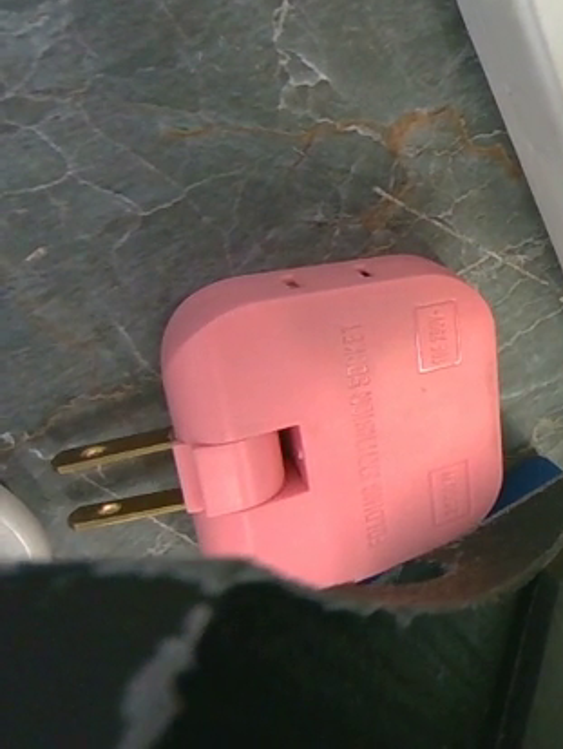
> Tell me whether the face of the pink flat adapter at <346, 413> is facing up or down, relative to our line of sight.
Down
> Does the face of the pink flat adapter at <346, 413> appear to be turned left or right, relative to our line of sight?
Right
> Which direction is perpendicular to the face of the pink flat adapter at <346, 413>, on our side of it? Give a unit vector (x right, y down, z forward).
x=0.21, y=0.36, z=-0.91
